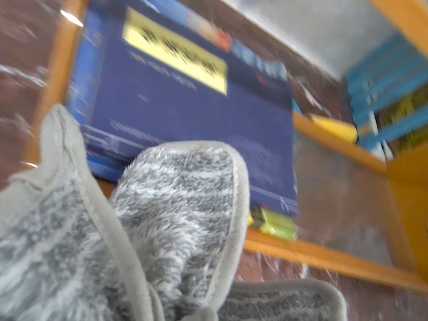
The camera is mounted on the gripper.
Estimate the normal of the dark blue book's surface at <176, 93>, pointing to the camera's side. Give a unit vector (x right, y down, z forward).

[0.60, -0.42, -0.68]

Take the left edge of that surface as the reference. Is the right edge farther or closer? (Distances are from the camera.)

Farther.

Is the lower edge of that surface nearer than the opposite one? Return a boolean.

True

